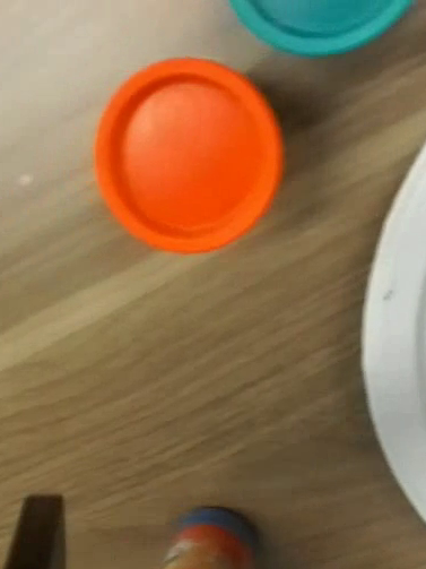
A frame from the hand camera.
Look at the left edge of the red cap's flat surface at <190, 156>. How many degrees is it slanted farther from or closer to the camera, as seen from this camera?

14 degrees farther

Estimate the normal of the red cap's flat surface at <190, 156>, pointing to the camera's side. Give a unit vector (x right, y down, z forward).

(-0.22, 0.26, -0.94)

